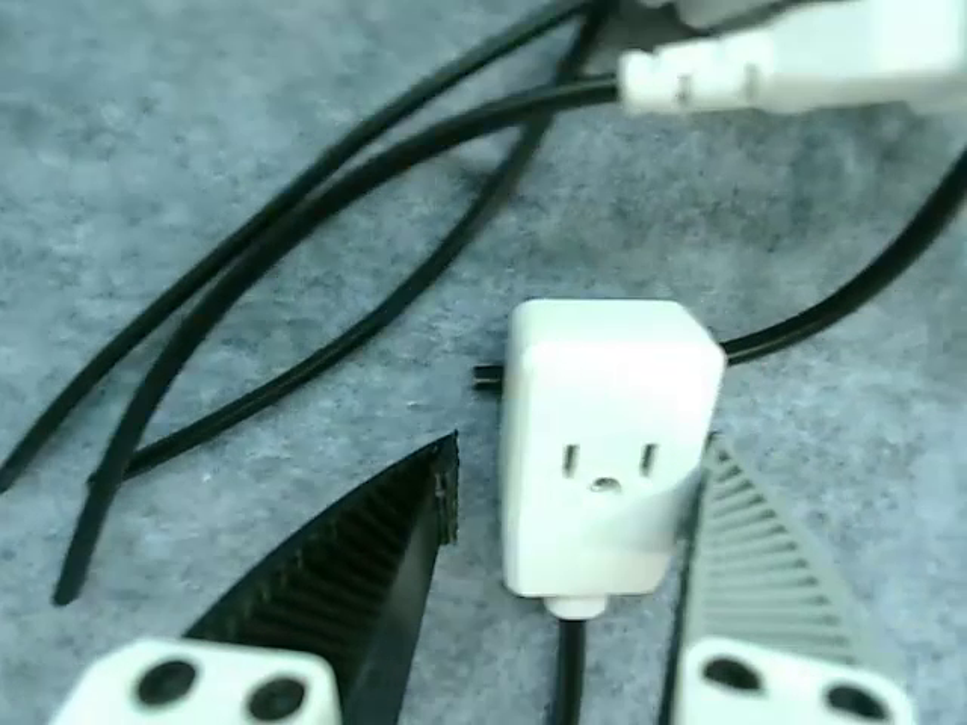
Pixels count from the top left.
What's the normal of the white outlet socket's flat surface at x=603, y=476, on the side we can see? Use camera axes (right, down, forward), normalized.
x=0.04, y=0.45, z=-0.89
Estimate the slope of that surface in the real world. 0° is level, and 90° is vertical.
12°
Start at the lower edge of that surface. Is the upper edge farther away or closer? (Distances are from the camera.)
closer
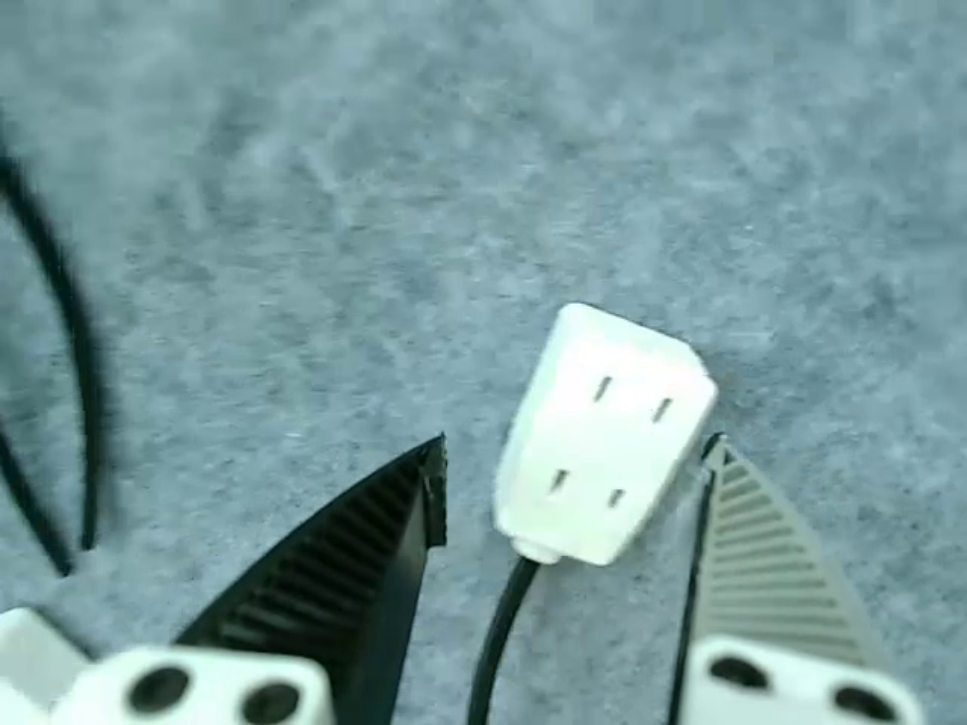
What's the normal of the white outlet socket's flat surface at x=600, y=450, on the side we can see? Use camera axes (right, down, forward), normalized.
x=-0.11, y=0.40, z=-0.91
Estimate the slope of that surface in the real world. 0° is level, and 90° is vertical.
6°
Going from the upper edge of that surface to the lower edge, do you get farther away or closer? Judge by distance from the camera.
farther away
